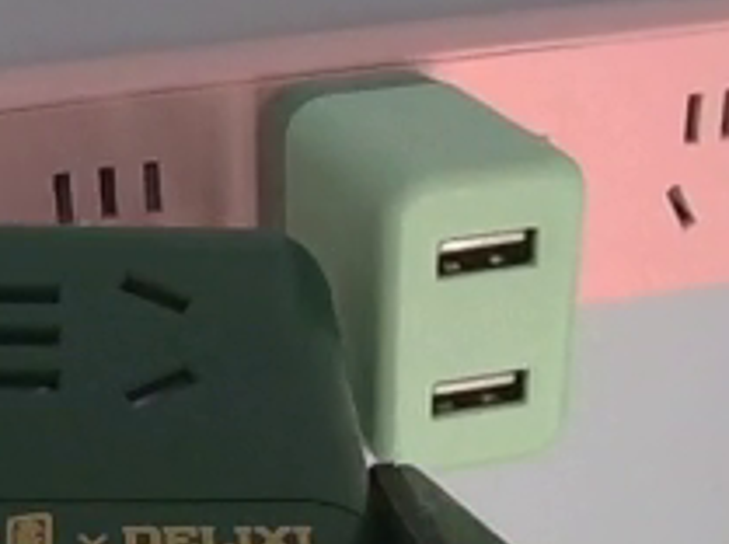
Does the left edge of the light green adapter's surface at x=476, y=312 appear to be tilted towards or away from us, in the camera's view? towards
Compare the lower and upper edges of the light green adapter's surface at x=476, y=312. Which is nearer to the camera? upper
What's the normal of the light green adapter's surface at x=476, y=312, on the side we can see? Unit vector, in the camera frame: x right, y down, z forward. [0.37, 0.31, -0.87]
